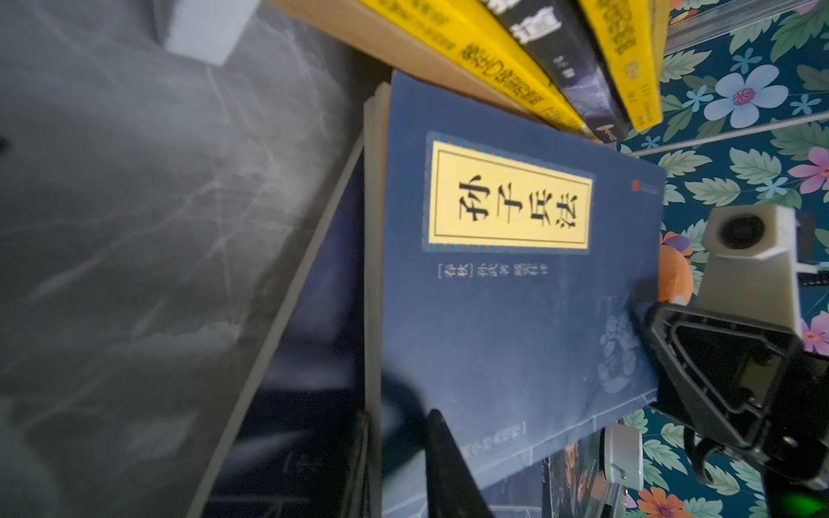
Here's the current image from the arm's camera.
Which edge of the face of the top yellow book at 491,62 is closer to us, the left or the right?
left

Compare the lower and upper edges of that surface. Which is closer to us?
upper

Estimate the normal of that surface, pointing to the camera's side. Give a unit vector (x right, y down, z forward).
(0.17, 0.99, 0.01)

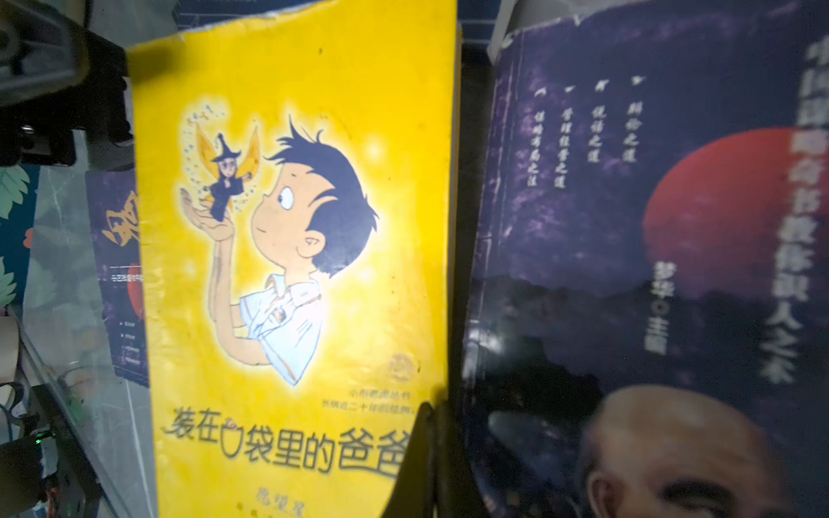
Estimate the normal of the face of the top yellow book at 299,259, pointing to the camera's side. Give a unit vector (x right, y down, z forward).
(-0.34, 0.08, -0.94)

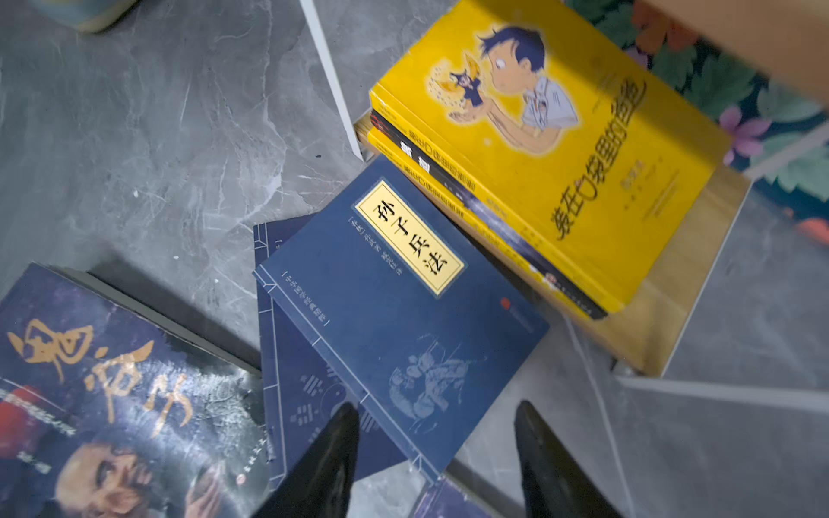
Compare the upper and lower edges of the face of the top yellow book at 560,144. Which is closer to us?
lower

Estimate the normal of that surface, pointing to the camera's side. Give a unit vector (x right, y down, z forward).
(-0.04, -0.19, -0.98)

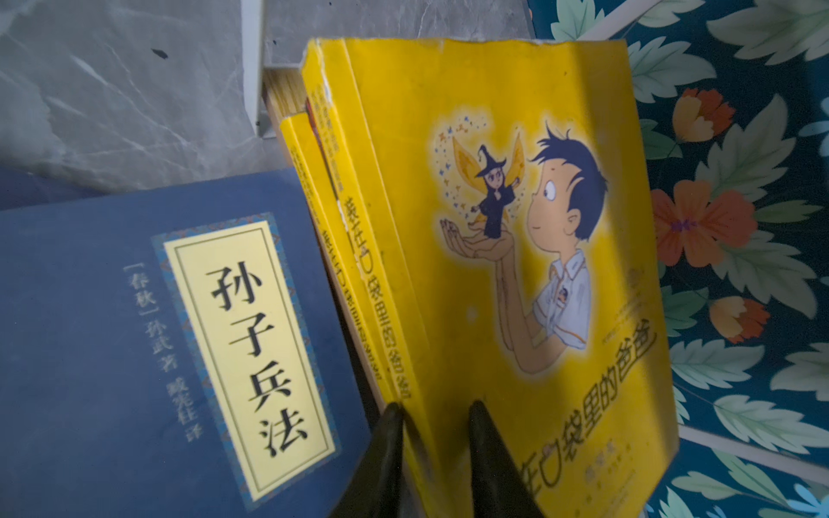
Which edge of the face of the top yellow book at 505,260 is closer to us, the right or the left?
left

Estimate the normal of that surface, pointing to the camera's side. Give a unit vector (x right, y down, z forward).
(0.45, 0.02, -0.89)

